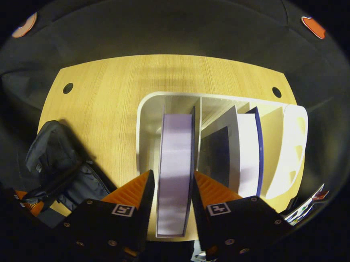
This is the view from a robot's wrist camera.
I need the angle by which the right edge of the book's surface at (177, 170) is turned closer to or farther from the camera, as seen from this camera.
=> Farther by 3°
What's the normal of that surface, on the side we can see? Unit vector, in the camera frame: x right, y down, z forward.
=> (0.04, -0.23, -0.97)
